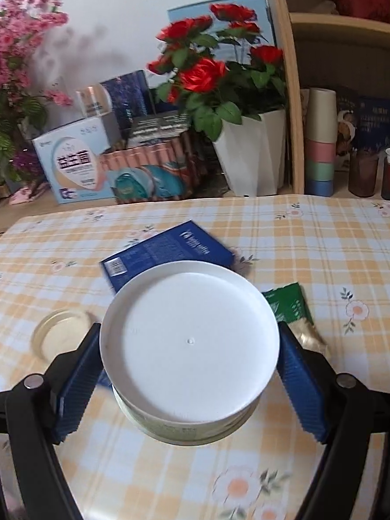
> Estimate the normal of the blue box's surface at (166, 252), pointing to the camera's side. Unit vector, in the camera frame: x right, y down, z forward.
x=-0.18, y=-0.76, z=-0.62
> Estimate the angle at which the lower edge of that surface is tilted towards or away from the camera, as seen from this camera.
53 degrees towards
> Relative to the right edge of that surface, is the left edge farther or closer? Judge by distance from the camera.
farther
